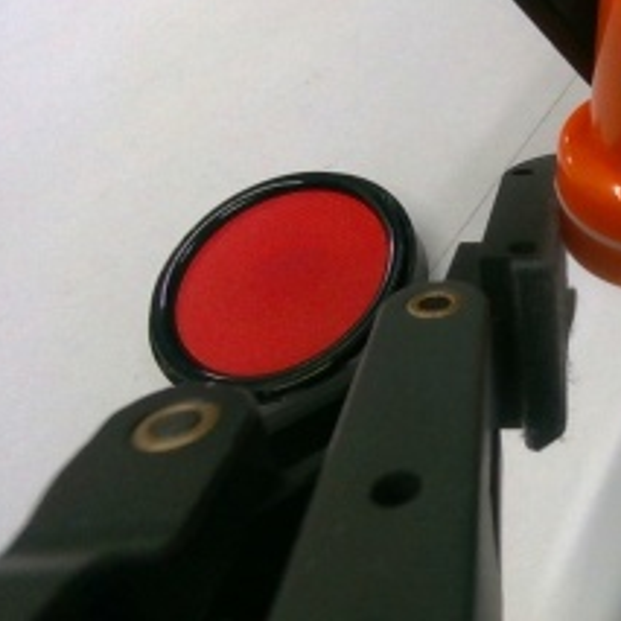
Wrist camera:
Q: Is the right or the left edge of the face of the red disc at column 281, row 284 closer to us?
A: The right edge.
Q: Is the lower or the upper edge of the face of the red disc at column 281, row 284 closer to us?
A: The lower edge.
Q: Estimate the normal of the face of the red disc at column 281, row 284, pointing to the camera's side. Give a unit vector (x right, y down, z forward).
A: x=-0.43, y=-0.48, z=-0.76
